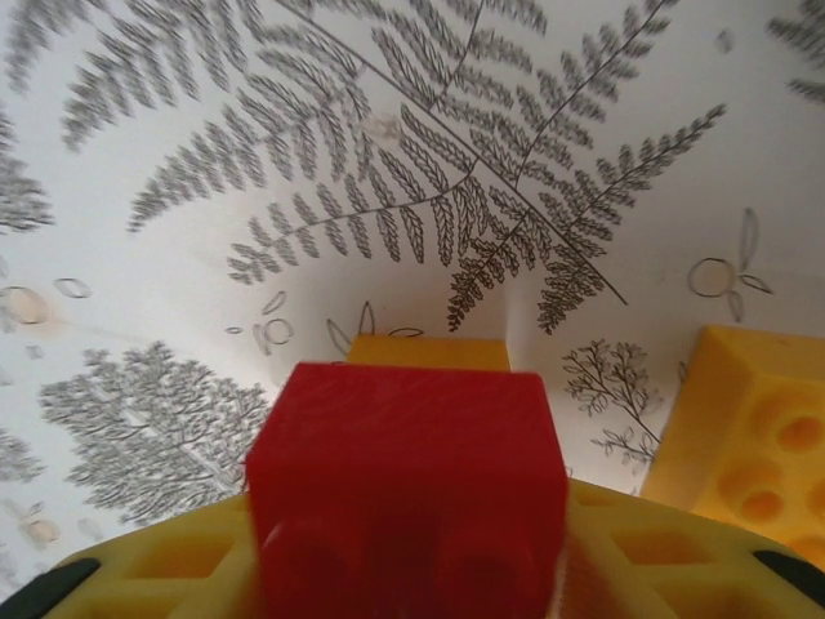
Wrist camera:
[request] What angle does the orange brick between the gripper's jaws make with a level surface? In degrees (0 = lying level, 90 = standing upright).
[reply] 1 deg
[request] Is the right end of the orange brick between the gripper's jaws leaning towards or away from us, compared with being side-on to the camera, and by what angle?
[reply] towards us by 3 deg
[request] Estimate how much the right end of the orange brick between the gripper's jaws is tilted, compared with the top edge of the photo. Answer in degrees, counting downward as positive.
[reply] 3
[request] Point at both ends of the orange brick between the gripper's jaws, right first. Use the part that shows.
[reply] x=510, y=356 and x=346, y=348
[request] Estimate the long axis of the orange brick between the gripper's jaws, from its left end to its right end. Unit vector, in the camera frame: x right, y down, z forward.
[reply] (0.99, 0.04, -0.09)
